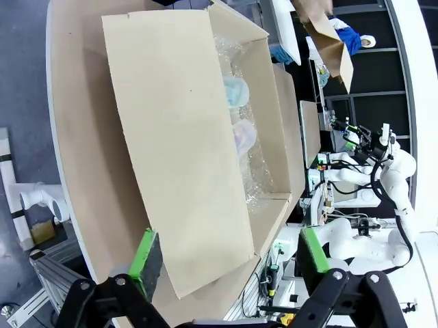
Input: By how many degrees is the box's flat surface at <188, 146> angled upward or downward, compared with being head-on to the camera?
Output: 0 deg
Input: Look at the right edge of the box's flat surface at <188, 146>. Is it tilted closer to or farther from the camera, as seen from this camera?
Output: farther from the camera
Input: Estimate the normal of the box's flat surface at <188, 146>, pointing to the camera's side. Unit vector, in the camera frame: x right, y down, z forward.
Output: x=0.61, y=0.05, z=-0.79
